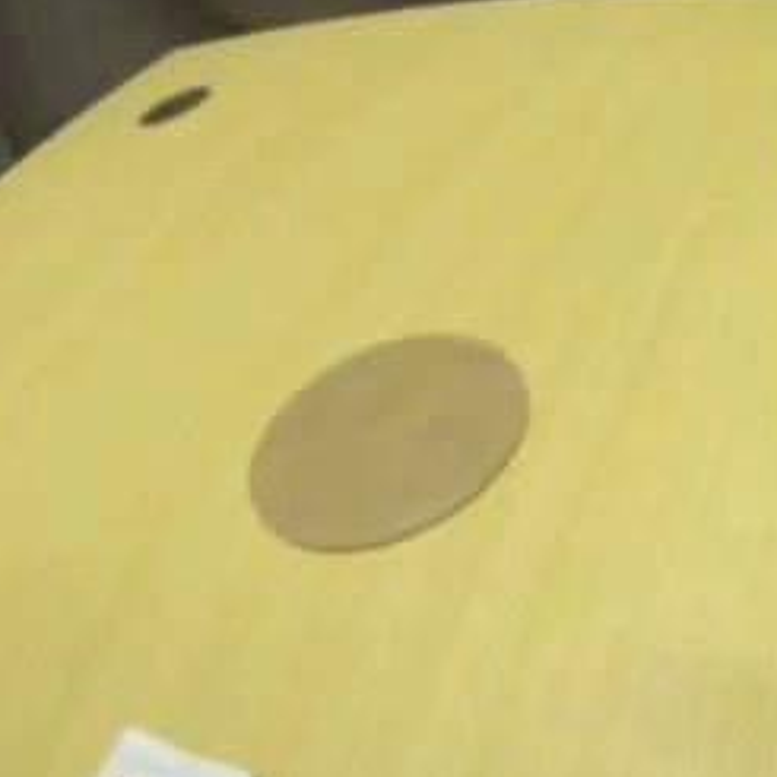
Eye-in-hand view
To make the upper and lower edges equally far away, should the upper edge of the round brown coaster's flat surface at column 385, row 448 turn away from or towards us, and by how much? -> Turn it 46 degrees towards us.
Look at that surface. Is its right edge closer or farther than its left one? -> Closer.
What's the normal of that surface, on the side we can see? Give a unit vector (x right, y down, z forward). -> x=-0.34, y=-0.72, z=-0.60
